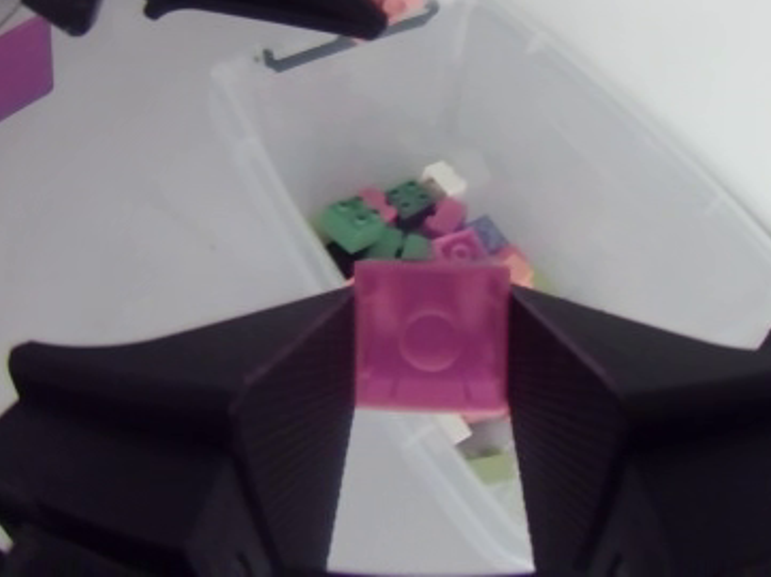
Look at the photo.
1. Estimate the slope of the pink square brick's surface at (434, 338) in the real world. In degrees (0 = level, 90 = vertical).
33 degrees
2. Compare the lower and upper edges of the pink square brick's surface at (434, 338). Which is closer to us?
upper
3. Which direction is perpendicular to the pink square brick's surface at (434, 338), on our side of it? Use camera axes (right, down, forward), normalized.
(-0.16, 0.11, -0.98)
